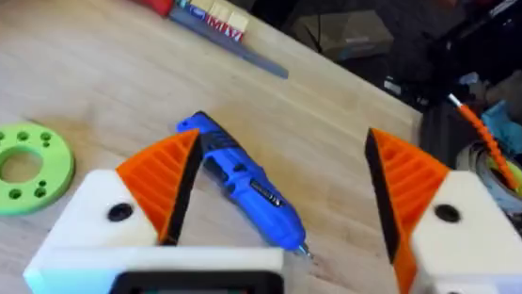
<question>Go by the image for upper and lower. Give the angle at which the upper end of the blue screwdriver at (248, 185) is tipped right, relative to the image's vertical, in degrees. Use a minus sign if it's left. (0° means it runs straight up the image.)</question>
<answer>-38</answer>
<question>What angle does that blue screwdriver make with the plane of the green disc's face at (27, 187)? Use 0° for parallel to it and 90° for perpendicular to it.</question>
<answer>2°</answer>
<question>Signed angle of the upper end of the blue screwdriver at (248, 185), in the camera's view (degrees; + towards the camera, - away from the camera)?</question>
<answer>-2</answer>
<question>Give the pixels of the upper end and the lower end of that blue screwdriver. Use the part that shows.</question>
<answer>(191, 113) and (307, 260)</answer>
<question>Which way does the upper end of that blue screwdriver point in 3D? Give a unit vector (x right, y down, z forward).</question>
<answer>x=-0.63, y=-0.77, z=0.09</answer>
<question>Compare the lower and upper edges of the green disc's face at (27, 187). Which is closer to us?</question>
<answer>The lower edge</answer>
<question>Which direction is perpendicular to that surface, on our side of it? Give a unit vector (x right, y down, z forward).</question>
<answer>x=0.40, y=-0.37, z=-0.84</answer>
